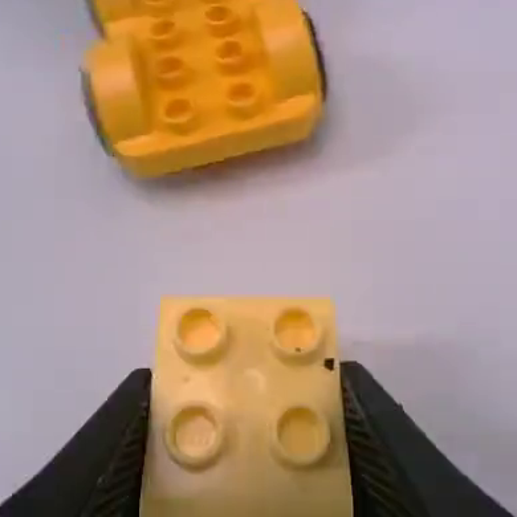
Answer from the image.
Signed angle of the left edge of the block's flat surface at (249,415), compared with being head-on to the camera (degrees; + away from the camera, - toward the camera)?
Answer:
0
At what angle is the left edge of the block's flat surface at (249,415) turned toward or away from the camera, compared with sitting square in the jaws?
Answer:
1° toward the camera
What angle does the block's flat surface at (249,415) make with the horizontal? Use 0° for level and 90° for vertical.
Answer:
9°
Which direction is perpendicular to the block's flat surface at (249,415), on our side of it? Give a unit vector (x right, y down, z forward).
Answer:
[0.02, -0.39, -0.92]
